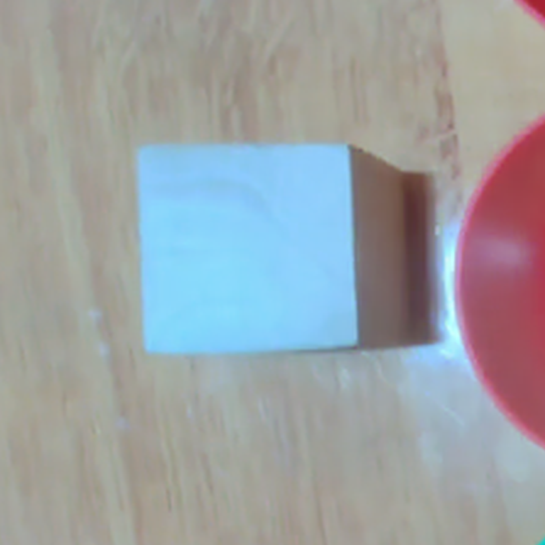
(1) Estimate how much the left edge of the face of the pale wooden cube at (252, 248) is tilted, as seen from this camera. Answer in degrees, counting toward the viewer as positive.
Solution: -20
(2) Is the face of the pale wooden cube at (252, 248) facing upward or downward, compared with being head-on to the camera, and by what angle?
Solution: upward by 4 degrees
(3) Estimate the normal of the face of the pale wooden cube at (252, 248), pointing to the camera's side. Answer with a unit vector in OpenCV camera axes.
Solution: [-0.33, -0.04, -0.94]
